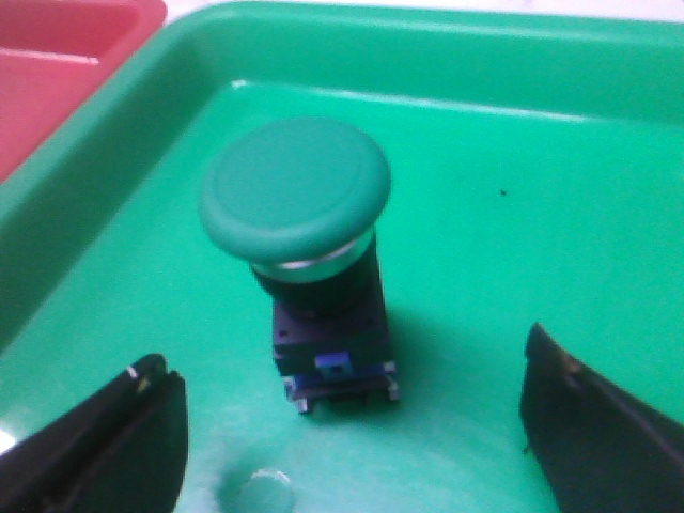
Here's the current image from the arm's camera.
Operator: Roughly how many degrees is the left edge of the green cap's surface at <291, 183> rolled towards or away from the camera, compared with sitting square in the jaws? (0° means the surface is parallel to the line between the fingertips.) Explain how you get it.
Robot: Normal (right, down, forward): [-0.12, -0.60, -0.79]
Line between the fingertips: [1.00, -0.02, -0.01]
Result: 6 degrees away
